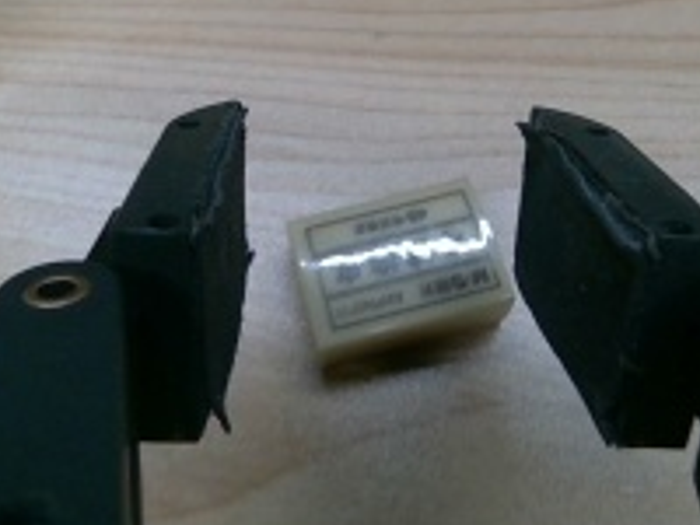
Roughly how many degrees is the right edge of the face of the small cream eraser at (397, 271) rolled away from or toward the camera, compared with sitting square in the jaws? Toward the camera by 3°.
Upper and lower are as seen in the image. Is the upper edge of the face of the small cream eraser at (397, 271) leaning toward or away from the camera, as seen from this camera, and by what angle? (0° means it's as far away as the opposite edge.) Away from the camera by 14°.
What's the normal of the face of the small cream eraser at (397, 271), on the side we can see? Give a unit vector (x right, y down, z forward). (-0.01, -0.26, -0.97)
